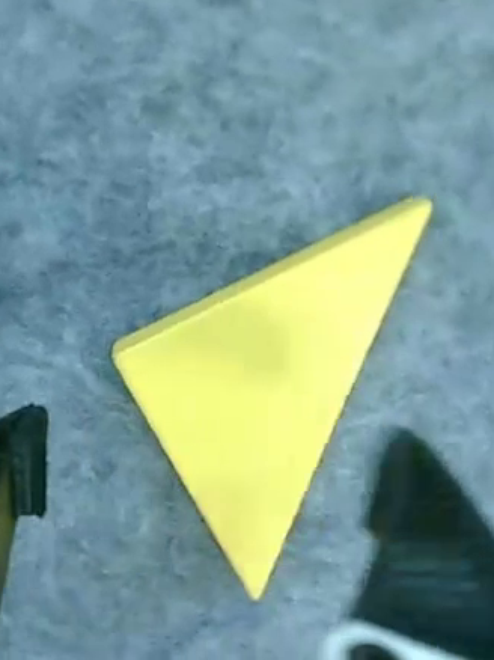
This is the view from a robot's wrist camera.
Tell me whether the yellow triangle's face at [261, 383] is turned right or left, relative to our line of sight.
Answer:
right
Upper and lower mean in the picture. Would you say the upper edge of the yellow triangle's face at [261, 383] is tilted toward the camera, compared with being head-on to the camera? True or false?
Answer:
true
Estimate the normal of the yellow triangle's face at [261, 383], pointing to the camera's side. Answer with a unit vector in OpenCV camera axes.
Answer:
x=0.15, y=0.32, z=-0.94
